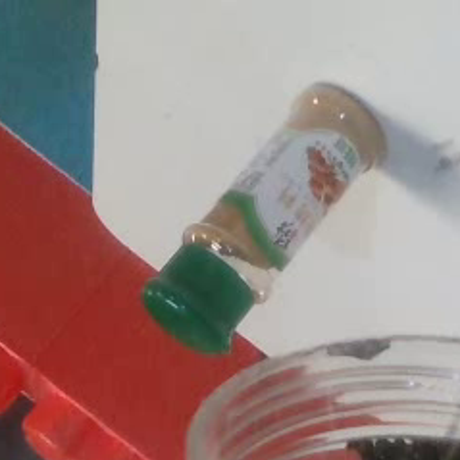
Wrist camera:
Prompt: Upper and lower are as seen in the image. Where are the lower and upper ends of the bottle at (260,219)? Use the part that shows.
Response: (168,331) and (358,101)

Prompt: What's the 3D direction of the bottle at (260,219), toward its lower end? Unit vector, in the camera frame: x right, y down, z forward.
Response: [-0.61, 0.72, -0.34]

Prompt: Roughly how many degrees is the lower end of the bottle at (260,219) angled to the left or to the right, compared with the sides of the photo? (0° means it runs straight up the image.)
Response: Left by 40°.

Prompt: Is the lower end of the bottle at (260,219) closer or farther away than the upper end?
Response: Closer.

